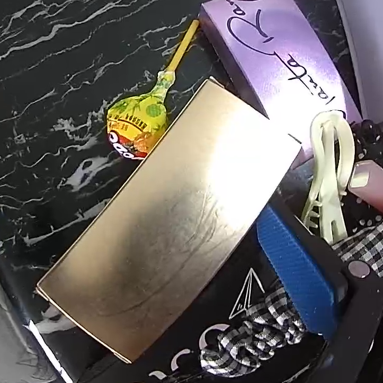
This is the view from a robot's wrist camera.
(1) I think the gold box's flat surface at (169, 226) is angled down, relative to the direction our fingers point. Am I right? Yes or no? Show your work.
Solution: Normal (right, down, forward): x=0.12, y=-0.05, z=-0.99
Fingers: x=-0.21, y=-0.51, z=0.84
Result: No
